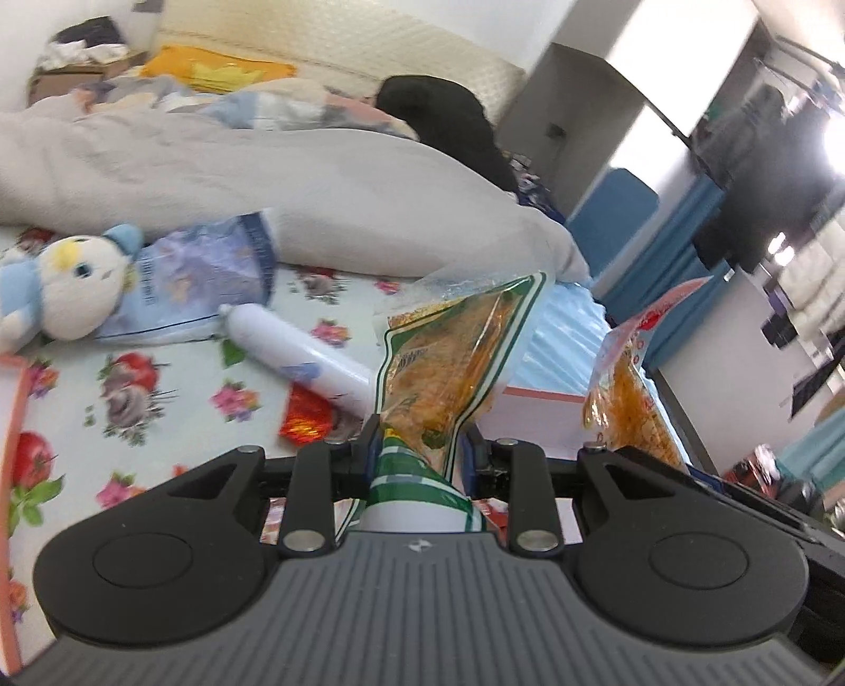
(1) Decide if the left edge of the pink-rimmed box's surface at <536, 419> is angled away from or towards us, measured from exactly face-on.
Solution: towards us
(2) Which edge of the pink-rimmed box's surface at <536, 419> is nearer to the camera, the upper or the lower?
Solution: the upper edge
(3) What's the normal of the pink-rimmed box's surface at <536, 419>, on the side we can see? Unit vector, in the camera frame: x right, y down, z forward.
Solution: [0.17, 0.66, -0.73]
